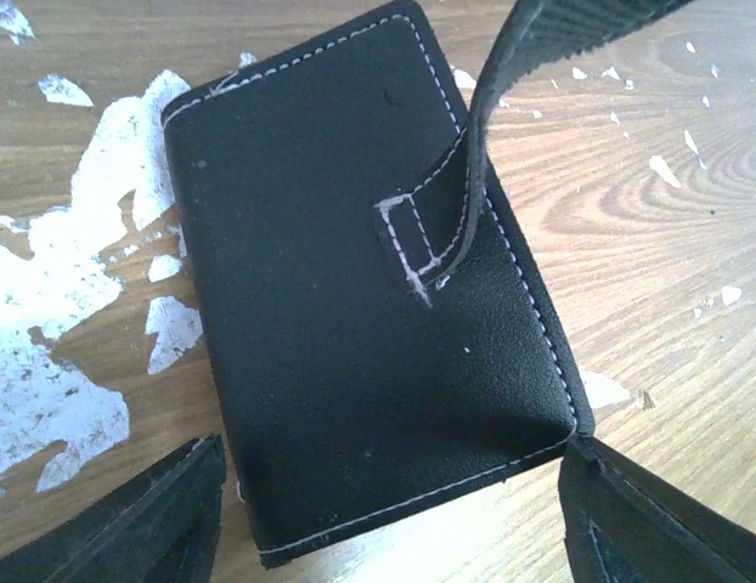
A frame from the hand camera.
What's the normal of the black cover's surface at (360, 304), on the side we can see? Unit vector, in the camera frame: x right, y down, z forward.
x=-0.12, y=-0.11, z=-0.99
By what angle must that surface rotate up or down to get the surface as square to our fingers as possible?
Turn it 31° down.
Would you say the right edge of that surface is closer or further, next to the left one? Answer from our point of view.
Closer.
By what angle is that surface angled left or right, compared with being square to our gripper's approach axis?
6° left.
